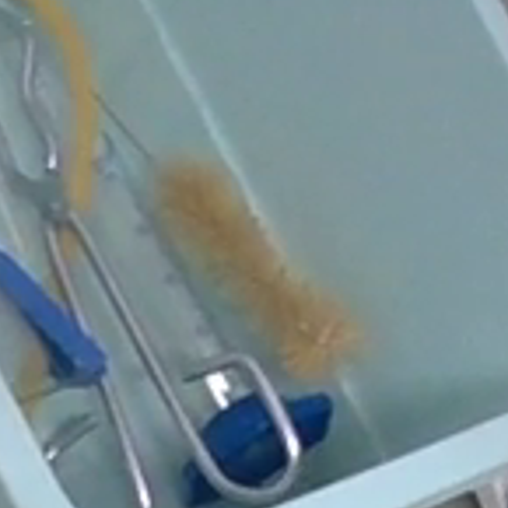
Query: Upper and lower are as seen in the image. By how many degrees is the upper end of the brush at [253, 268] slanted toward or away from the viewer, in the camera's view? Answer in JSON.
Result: {"direction": "away", "degrees": 29}
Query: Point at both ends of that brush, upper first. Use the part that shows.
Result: [163, 165] and [339, 368]
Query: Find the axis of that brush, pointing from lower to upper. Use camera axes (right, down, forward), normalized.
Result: x=-0.59, y=-0.64, z=0.49
